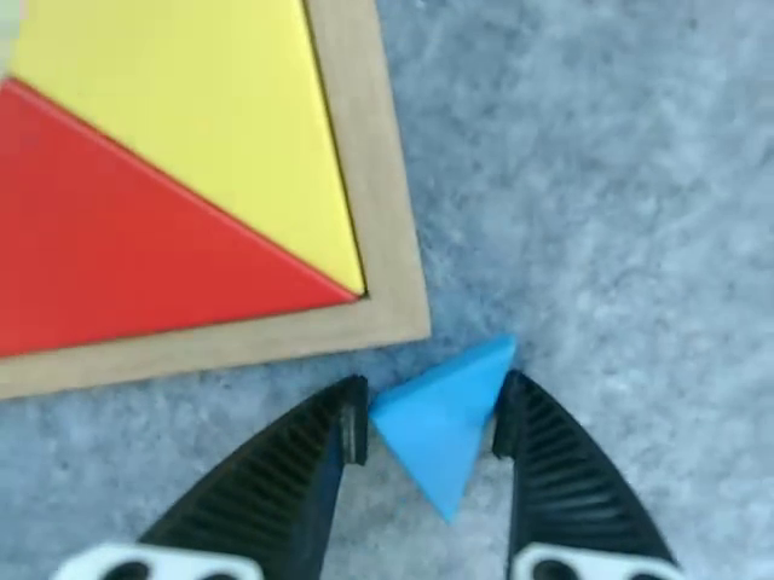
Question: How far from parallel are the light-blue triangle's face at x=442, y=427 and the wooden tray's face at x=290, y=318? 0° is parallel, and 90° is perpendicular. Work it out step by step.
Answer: Normal (right, down, forward): x=0.07, y=0.31, z=-0.95
Other normal: x=-0.05, y=0.38, z=-0.92
Result: 8°

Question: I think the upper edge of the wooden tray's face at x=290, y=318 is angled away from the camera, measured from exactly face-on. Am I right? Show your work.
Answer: Normal (right, down, forward): x=-0.05, y=0.38, z=-0.92
Result: no

